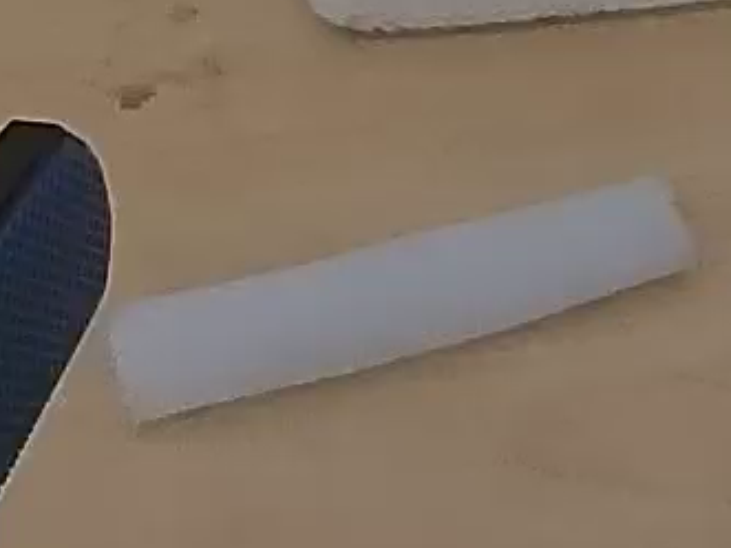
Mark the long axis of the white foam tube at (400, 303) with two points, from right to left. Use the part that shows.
(687, 218) and (111, 371)
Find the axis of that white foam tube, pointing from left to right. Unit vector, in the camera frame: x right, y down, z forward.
[0.96, -0.26, 0.12]
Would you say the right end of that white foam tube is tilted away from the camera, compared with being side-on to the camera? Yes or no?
yes
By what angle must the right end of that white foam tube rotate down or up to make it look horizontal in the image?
turn it down by 15°
